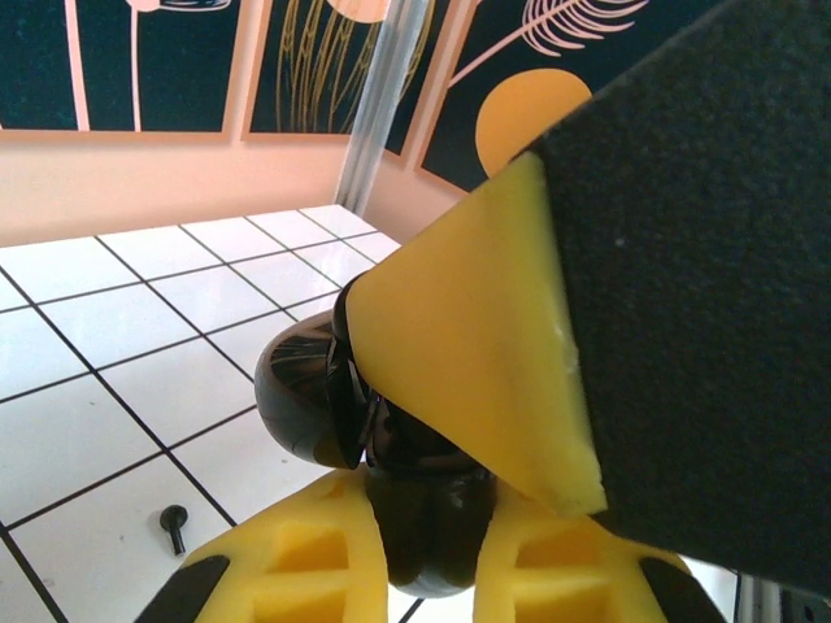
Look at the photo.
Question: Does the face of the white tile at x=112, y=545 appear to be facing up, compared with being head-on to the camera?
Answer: Yes.

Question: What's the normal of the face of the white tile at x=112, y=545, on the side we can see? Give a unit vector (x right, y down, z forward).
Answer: x=0.33, y=-0.81, z=-0.49

